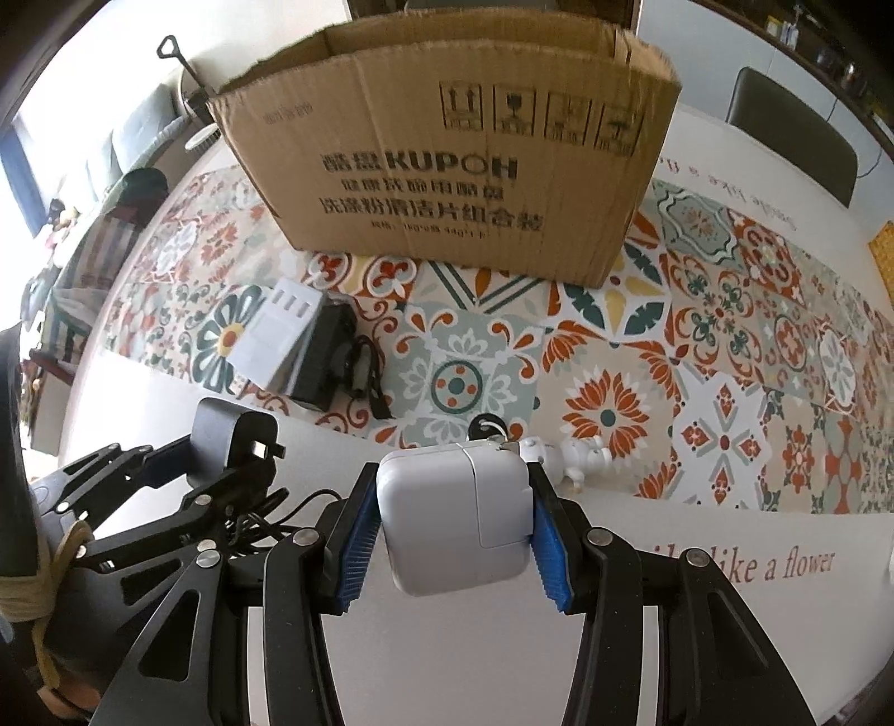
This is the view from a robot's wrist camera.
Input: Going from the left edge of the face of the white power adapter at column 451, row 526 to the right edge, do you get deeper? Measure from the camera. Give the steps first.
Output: Normal (right, down, forward): x=0.17, y=-0.15, z=-0.97
Result: yes
